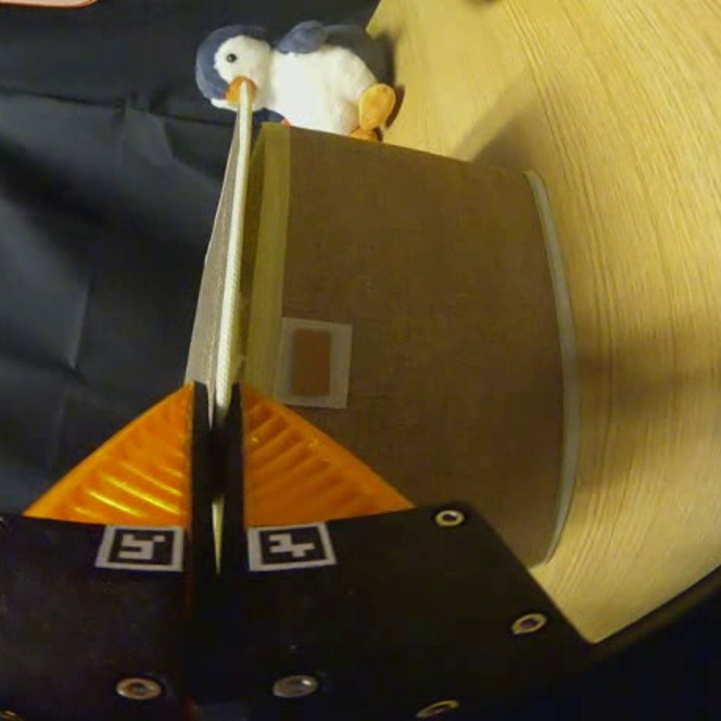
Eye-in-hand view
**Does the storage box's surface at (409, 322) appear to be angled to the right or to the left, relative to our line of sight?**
to the right

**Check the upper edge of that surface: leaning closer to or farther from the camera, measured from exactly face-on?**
farther from the camera

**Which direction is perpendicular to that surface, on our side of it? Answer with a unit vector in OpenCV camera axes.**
[0.45, -0.15, -0.88]

